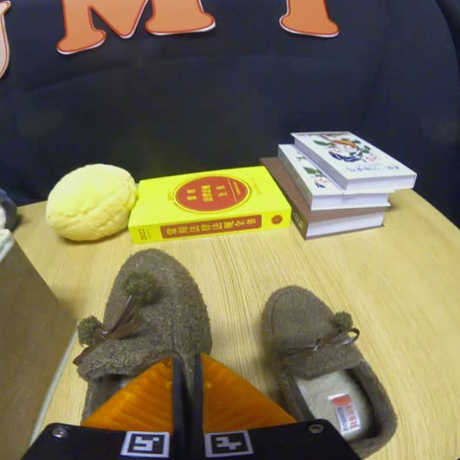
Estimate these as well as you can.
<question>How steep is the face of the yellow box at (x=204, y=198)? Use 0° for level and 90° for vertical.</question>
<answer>4°.</answer>
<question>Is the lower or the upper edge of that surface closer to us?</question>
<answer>Lower.</answer>
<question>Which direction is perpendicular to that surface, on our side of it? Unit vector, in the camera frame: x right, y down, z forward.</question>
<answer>[-0.03, -0.77, -0.64]</answer>
